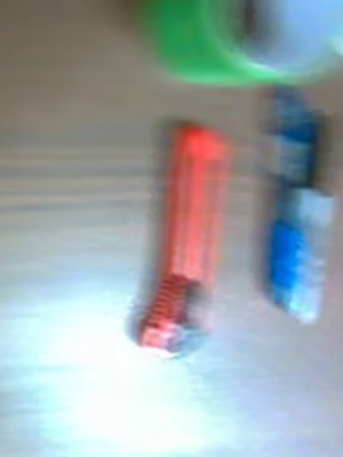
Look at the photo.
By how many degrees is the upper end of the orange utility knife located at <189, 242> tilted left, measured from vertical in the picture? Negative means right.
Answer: -9
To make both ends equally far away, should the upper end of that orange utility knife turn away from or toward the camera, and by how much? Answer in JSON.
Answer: {"turn": "away", "degrees": 9}
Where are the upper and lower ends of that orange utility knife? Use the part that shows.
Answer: <206, 126> and <171, 357>
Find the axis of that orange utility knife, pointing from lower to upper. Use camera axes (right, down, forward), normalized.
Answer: x=0.13, y=-0.98, z=-0.14
